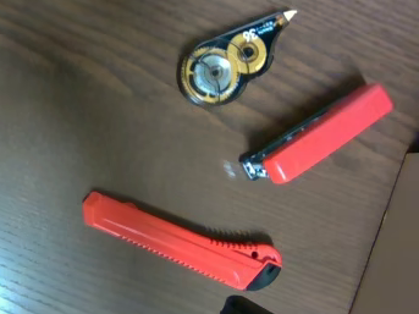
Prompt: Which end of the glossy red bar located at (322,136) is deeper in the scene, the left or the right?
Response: right

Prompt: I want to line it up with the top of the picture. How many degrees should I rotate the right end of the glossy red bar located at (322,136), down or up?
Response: turn it down by 37°

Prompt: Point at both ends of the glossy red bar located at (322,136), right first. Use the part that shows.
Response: (385,89) and (269,177)

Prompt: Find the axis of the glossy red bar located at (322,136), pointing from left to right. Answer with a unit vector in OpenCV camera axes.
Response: x=0.69, y=-0.55, z=0.47

